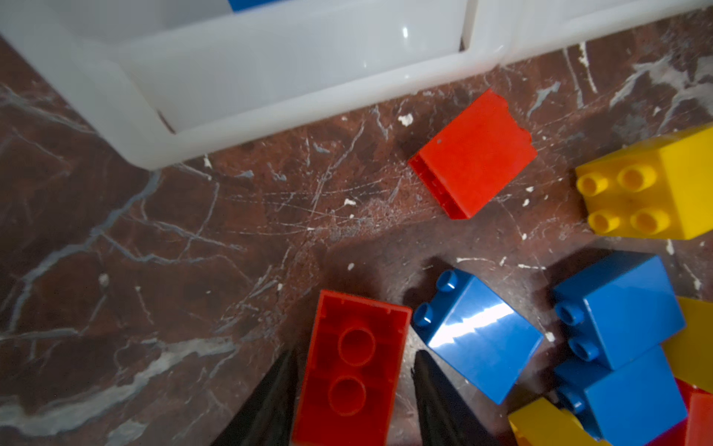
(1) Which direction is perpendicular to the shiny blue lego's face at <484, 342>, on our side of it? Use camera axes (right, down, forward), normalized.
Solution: [0.09, 0.01, -1.00]
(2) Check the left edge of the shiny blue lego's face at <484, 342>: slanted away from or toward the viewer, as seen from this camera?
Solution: Toward
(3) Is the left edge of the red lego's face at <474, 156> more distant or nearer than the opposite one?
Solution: Nearer
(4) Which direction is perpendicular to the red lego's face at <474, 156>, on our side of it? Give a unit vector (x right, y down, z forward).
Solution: [0.09, 0.01, -1.00]
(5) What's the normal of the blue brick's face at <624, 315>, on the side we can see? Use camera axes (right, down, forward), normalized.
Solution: [0.09, 0.00, -1.00]
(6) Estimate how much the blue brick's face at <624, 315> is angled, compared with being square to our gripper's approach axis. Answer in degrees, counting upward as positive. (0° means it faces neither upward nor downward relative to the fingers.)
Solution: 27
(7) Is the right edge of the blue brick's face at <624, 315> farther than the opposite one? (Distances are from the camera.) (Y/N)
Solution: Y
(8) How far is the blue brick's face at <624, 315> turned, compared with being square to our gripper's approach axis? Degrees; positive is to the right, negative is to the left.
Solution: 4
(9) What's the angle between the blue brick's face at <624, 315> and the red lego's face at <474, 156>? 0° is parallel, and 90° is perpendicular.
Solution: 1°
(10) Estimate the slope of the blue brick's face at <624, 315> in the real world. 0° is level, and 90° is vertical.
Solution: 1°
